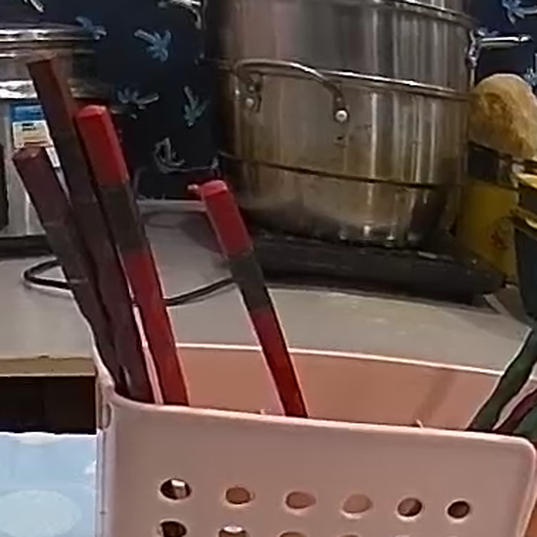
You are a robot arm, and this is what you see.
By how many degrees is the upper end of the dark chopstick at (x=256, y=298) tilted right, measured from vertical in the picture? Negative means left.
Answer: -21
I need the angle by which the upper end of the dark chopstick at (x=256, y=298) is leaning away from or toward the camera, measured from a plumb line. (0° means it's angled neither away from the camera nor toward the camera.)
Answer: 20° toward the camera
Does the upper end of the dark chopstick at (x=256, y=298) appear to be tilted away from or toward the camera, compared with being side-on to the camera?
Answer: toward the camera
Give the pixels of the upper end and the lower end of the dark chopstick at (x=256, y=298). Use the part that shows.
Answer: (x=208, y=180) and (x=298, y=419)
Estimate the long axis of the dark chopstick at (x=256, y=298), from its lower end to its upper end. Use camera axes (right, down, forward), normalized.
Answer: x=-0.26, y=-0.80, z=-0.54
